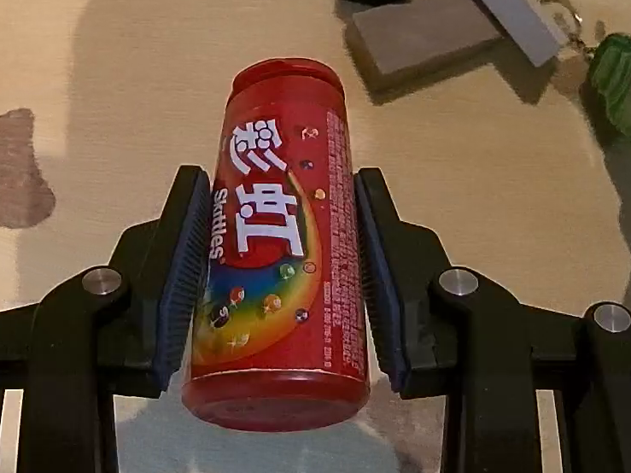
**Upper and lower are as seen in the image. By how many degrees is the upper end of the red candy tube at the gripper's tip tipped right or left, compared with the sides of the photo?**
2 degrees right

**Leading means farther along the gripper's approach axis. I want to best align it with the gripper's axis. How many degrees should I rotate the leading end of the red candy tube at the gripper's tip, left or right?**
Turn it 2 degrees left

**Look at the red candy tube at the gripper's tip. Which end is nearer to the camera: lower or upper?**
Lower

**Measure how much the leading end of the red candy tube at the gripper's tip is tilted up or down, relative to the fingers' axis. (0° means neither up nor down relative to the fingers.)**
24 degrees up

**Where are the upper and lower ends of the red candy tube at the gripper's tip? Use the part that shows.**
(284, 58) and (273, 431)

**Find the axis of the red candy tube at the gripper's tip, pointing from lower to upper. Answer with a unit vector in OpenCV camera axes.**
(-0.02, -0.87, 0.50)

